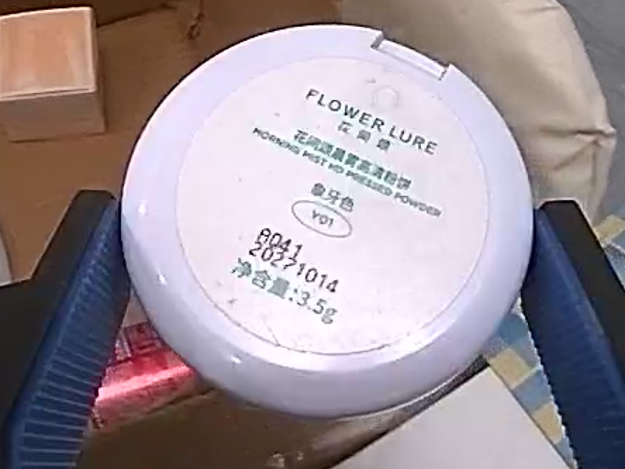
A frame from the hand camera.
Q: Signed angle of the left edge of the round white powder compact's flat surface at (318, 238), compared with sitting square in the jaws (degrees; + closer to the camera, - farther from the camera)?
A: -1
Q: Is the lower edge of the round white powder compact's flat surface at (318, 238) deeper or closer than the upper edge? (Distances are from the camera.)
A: closer
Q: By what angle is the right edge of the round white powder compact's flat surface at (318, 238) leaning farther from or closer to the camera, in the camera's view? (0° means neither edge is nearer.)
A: 0 degrees
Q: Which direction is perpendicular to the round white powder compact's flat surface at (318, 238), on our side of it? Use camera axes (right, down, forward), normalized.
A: (-0.01, -0.28, -0.96)
